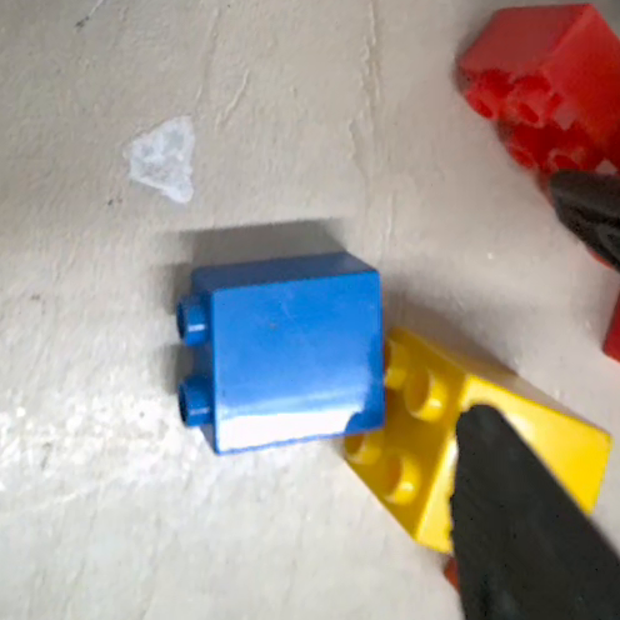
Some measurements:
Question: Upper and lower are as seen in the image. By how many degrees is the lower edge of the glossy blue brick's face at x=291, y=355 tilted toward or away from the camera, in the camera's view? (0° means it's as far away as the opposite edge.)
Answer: Away by 19 deg

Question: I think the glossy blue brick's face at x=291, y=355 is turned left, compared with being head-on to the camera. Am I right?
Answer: No

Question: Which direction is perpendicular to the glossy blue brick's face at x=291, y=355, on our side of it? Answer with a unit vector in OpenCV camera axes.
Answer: x=0.36, y=0.26, z=-0.90

